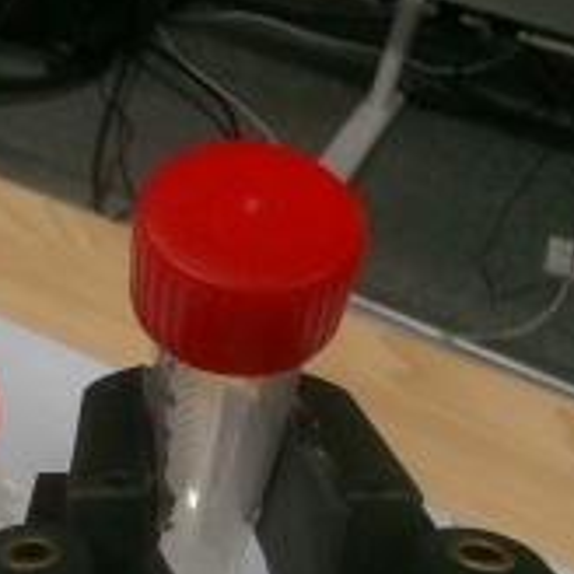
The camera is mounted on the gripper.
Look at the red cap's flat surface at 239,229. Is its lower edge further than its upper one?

No

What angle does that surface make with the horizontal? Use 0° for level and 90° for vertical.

8°

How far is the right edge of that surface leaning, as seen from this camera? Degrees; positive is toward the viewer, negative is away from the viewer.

-12

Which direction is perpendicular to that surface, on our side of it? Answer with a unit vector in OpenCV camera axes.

x=0.20, y=-0.64, z=-0.75

